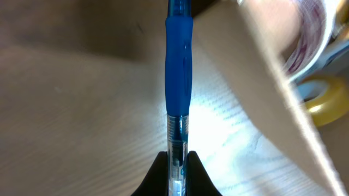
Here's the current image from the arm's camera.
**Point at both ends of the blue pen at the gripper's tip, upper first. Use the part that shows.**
[179, 0] and [176, 195]

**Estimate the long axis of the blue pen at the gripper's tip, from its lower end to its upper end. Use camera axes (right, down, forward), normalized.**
x=0.01, y=-0.96, z=-0.28

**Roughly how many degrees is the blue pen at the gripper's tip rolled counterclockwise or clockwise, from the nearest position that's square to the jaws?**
0 degrees.

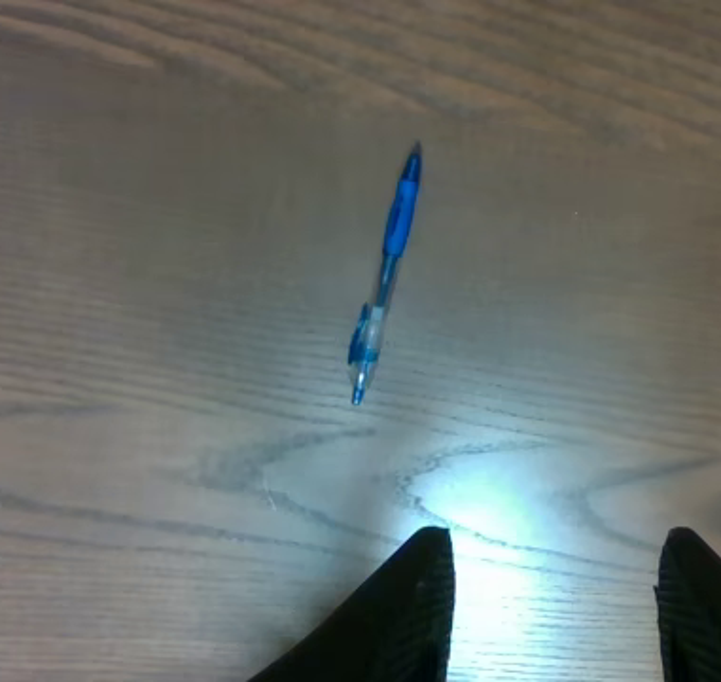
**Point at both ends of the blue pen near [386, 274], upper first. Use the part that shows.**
[421, 144] and [351, 403]

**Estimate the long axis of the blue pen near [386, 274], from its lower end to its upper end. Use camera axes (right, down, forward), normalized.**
x=0.24, y=-0.92, z=-0.30

